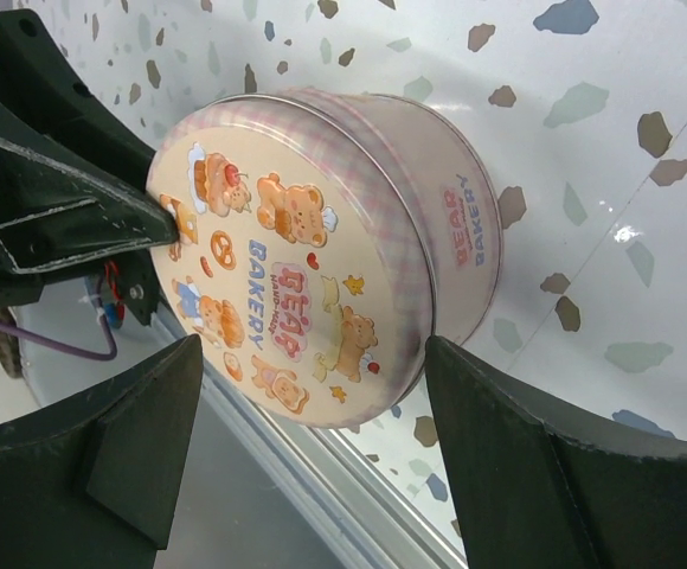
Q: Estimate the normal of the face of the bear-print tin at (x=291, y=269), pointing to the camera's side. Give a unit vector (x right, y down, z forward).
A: (-0.55, 0.40, -0.73)
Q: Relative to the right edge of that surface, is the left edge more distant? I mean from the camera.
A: Yes.
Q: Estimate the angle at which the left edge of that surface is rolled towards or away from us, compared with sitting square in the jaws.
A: Away by 36 degrees.
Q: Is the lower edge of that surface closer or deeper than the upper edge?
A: Deeper.
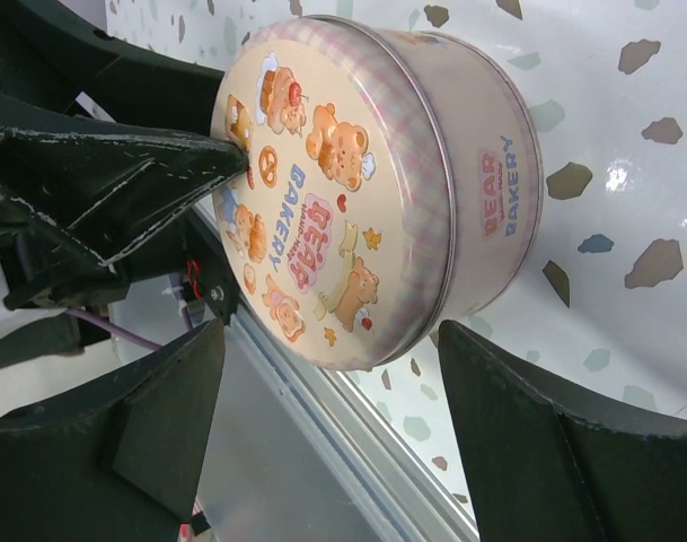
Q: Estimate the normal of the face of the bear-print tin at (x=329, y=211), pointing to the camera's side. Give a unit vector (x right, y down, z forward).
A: (-0.74, 0.26, -0.62)
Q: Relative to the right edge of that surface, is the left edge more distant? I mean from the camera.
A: Yes.
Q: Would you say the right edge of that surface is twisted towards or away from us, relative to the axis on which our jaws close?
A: Towards.
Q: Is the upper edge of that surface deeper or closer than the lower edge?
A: Closer.
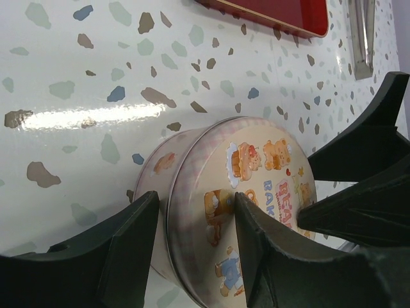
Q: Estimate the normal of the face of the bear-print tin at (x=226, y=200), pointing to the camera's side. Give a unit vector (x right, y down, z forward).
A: (0.59, -0.06, -0.81)
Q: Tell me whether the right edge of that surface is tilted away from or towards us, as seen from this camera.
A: Away.
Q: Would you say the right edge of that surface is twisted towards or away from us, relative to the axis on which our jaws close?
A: Away.
